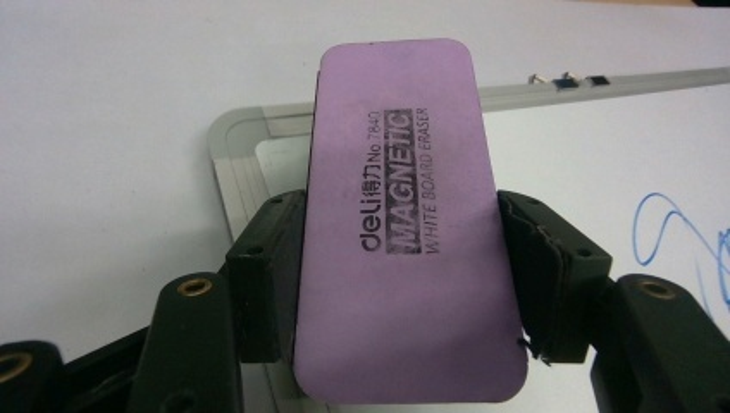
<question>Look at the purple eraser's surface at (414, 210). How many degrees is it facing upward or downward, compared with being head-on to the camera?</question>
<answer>Up by 25 deg.</answer>
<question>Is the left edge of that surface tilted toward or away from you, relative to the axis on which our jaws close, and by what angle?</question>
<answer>Away by 1 deg.</answer>
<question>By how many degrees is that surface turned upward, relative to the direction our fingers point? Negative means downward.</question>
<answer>43</answer>
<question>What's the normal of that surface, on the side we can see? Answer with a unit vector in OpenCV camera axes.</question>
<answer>(-0.02, -0.43, -0.90)</answer>
